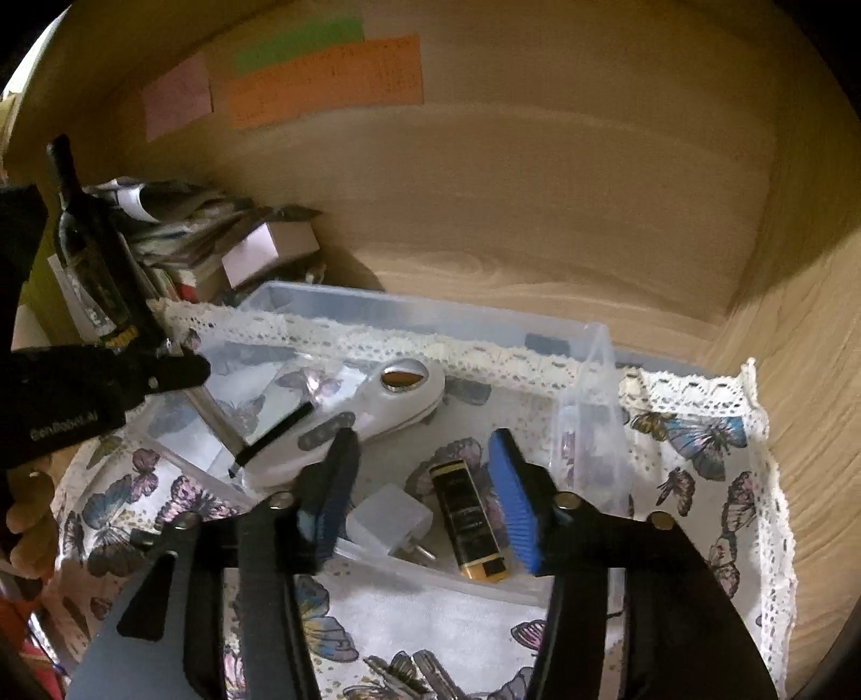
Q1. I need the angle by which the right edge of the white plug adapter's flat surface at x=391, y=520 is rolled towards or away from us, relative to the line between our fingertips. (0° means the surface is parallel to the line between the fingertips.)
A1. 6° away

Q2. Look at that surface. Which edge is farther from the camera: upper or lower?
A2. Upper

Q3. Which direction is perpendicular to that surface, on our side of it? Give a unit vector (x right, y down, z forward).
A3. x=0.11, y=-0.90, z=-0.42

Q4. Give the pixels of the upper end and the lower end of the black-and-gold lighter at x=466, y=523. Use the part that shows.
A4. x=444, y=462 and x=488, y=584

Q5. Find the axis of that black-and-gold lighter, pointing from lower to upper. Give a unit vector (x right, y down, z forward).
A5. x=-0.27, y=-0.64, z=0.72

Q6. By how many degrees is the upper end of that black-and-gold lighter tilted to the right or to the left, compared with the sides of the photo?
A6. 20° left

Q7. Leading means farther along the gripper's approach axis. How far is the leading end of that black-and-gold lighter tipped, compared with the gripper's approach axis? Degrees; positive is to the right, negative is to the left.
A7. -16

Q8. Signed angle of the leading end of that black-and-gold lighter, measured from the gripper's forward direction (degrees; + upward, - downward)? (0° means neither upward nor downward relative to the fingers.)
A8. 28

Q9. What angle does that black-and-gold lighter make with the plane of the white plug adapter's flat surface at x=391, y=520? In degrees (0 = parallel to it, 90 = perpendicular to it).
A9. 14°

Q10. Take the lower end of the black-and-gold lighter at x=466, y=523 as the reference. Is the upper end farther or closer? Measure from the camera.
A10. Farther

